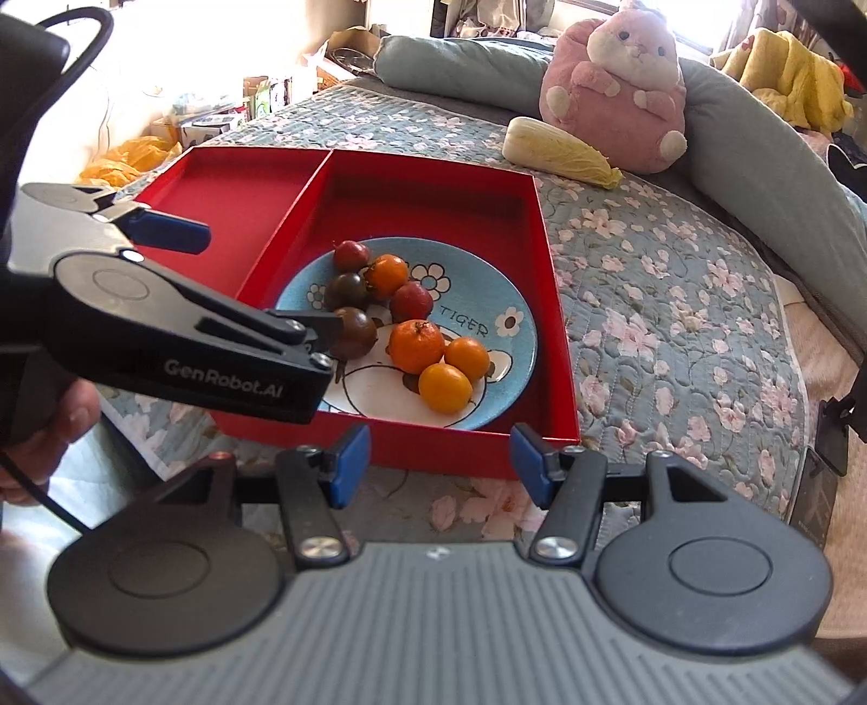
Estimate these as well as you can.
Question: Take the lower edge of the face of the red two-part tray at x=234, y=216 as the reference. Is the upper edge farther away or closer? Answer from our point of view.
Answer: farther away

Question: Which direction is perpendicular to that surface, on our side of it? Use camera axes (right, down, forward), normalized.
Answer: (0.13, -0.62, -0.78)

